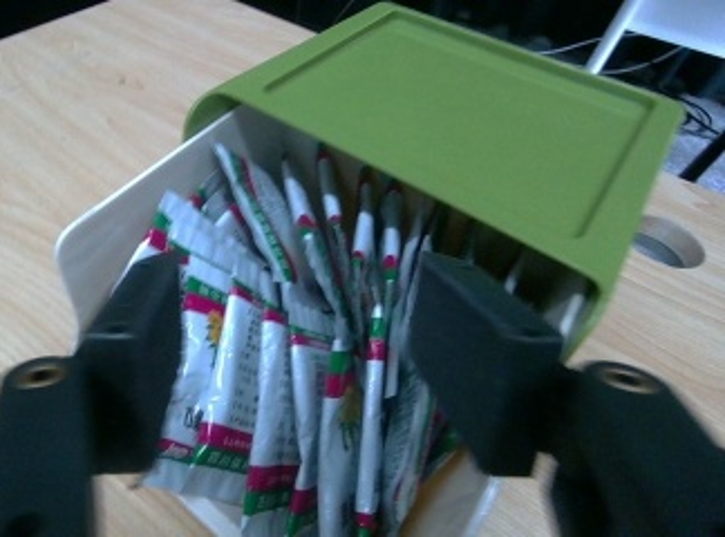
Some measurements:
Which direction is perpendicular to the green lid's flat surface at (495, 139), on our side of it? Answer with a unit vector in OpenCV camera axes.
x=0.22, y=-0.67, z=-0.71

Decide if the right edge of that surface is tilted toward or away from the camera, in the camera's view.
away

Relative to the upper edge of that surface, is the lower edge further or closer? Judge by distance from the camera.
closer

